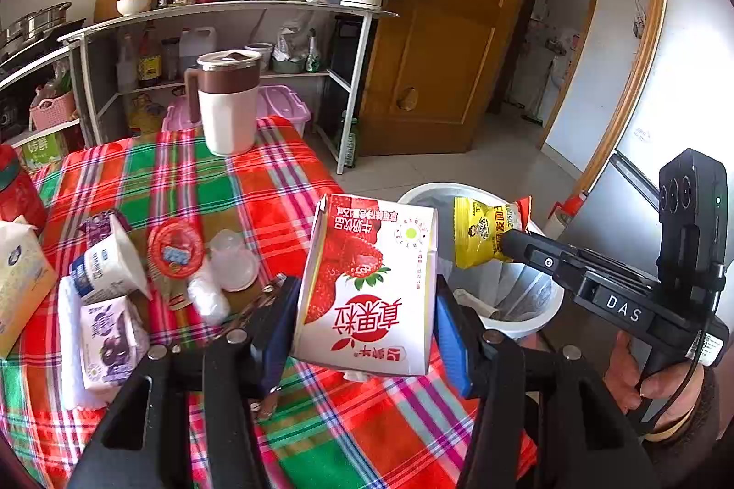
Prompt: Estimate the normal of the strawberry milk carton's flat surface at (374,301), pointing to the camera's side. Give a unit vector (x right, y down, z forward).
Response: (0.08, -0.39, -0.92)

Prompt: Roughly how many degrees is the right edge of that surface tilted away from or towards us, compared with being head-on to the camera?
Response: 6 deg away.

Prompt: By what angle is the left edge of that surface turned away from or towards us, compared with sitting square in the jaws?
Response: 3 deg towards.

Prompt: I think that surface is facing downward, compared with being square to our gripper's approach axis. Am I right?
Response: No.

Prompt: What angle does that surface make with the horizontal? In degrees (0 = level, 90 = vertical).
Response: 20 deg.

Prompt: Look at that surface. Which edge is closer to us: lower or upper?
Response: Lower.

